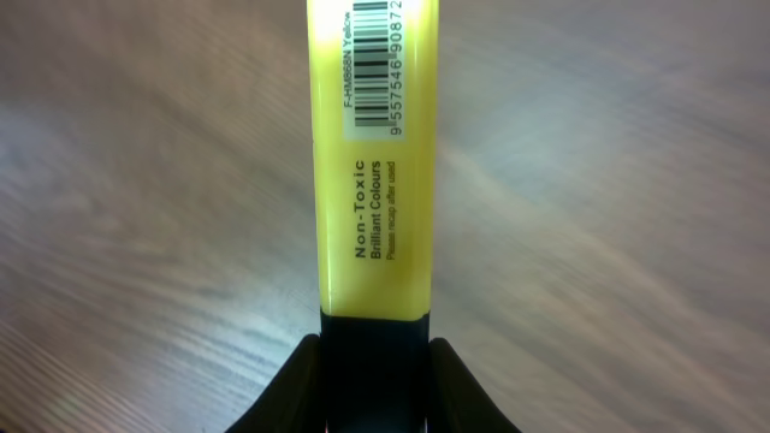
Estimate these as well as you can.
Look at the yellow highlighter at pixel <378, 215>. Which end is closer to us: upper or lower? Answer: Upper.
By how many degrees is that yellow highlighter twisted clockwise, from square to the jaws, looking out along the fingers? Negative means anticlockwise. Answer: 0
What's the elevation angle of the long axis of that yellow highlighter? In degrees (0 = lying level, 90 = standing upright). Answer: 2 degrees.
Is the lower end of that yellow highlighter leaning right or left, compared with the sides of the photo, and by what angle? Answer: 0 degrees.
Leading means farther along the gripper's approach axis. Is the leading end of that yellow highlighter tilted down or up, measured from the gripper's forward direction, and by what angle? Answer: 74 degrees up.
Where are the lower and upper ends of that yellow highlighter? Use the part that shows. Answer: <376, 431> and <379, 0>
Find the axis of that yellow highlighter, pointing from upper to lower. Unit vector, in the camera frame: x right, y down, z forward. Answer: [-0.01, 0.99, 0.16]
